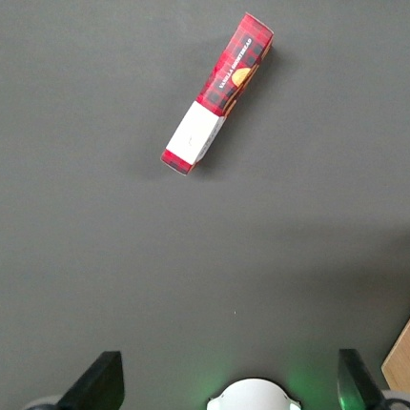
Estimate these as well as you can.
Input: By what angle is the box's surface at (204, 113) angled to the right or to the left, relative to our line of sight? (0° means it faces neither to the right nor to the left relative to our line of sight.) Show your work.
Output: Normal (right, down, forward): [-0.14, 0.22, -0.97]
Result: 8° left
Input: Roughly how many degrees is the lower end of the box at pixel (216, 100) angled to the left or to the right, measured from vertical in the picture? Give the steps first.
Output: Ends: lower (175, 169); upper (262, 23)
Result: 31° left
